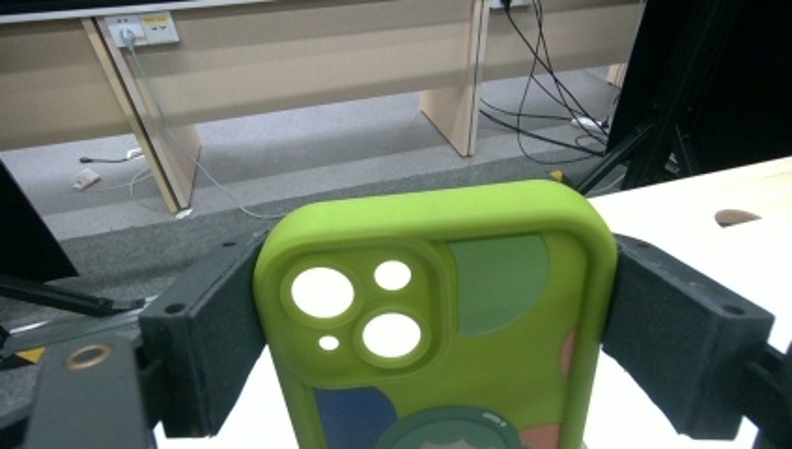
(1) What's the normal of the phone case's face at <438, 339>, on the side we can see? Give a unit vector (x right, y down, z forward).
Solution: (0.06, 0.39, -0.92)
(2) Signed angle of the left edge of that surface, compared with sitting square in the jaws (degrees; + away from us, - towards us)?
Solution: -3
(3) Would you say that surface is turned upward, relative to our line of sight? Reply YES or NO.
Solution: NO
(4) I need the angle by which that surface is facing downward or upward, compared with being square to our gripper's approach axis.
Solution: down by 5°
